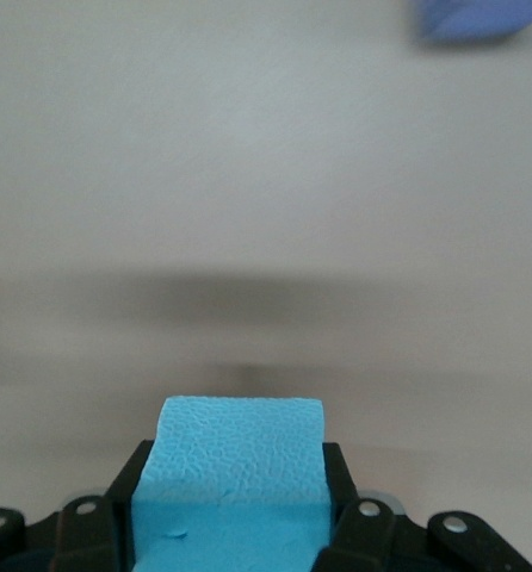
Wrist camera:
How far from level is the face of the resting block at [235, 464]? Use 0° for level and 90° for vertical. 81 deg
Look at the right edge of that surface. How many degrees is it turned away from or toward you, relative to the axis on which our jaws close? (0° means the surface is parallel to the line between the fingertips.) away from me by 3 deg
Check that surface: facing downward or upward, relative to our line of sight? upward
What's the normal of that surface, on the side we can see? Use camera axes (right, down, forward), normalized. x=0.02, y=-0.94, z=-0.35
